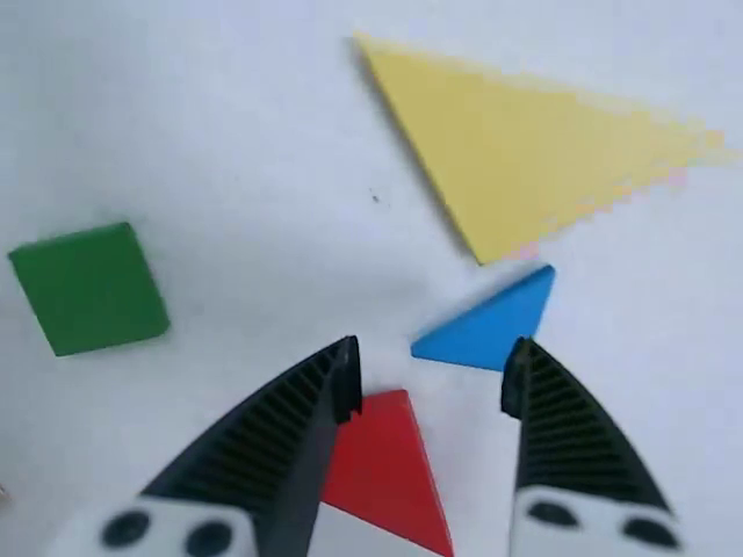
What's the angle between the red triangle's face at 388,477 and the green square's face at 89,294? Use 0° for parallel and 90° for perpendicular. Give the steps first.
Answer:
Normal (right, down, forward): (-0.06, 0.35, -0.93)
Other normal: (-0.07, 0.36, -0.93)
Result: 1°
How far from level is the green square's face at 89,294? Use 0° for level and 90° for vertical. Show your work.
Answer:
Normal (right, down, forward): (-0.07, 0.36, -0.93)
Up: (-0.06, 0.36, -0.93)
Result: 1°
